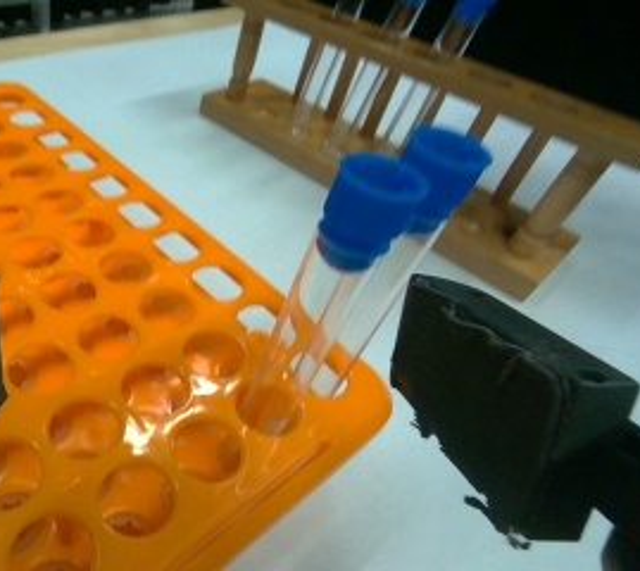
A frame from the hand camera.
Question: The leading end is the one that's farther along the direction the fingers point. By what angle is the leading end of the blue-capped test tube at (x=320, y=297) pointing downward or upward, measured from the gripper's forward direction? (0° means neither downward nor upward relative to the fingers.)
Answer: Down by 62 degrees

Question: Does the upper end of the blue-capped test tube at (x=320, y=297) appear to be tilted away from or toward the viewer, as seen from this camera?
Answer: Toward

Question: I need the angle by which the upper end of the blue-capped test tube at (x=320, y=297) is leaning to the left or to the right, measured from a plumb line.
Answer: Right by 1 degree

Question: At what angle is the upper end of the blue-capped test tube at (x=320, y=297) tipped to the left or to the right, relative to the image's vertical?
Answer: Right by 27 degrees

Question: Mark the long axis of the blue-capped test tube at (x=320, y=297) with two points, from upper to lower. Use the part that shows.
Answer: (x=390, y=158) and (x=255, y=428)

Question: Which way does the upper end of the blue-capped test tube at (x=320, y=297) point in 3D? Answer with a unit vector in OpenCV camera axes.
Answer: [0.32, -0.69, -0.65]

